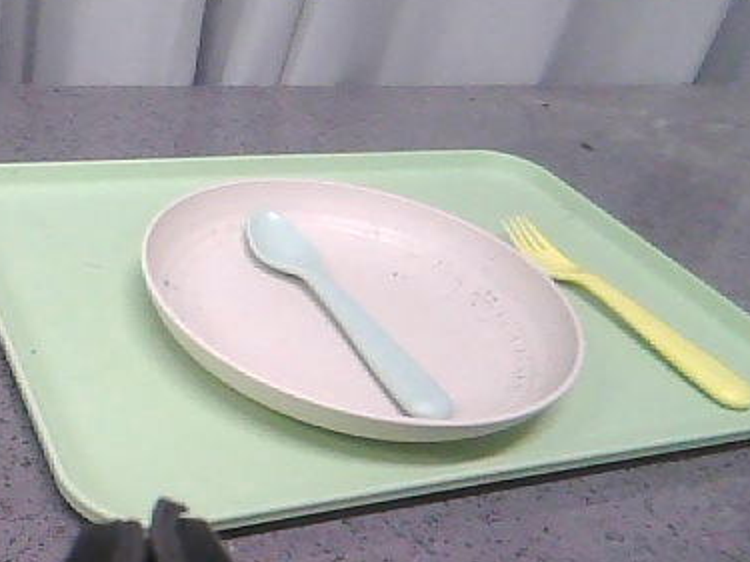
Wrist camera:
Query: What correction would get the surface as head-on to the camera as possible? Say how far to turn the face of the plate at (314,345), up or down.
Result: turn it down by 55 degrees
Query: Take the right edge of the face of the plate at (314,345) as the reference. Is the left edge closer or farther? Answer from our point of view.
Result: closer
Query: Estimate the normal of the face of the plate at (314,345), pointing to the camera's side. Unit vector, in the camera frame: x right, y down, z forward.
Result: x=0.24, y=-0.84, z=-0.49
